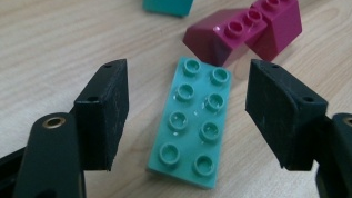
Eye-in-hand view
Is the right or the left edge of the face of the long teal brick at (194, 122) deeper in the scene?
the right edge
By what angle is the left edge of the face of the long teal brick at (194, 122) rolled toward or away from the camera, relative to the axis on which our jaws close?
toward the camera by 7 degrees
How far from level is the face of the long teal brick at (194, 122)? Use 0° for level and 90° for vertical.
3 degrees
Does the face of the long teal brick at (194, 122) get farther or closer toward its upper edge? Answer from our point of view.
farther
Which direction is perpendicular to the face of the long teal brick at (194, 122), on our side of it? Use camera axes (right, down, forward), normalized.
[0.16, -0.38, -0.91]
